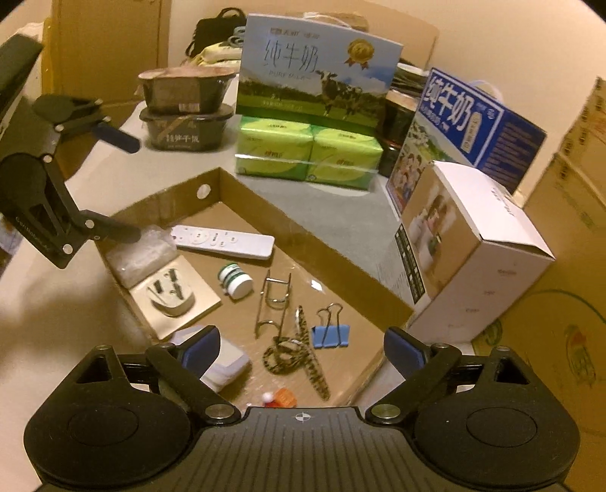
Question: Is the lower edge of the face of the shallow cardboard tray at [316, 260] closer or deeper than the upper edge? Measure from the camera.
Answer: deeper

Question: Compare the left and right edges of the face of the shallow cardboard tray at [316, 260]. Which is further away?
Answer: left

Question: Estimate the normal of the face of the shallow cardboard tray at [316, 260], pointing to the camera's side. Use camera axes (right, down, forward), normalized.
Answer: (-0.65, 0.45, -0.61)

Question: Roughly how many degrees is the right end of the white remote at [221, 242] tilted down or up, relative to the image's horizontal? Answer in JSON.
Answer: {"direction": "down", "degrees": 9}

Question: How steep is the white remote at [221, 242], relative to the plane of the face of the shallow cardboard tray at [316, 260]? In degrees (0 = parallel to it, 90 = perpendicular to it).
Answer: 35 degrees

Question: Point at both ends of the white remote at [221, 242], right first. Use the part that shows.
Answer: [273, 250] and [170, 234]

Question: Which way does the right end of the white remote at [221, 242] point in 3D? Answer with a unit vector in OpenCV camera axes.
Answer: (0.99, 0.16, -0.01)

